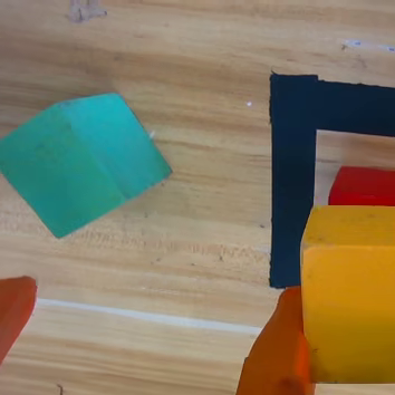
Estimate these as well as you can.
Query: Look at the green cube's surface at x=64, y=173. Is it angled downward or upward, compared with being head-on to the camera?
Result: Downward
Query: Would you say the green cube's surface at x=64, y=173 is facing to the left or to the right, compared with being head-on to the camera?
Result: To the left
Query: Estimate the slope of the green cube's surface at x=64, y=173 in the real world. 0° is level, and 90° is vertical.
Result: 1°
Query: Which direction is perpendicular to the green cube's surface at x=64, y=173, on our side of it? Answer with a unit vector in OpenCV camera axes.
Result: (-0.39, 0.32, -0.86)
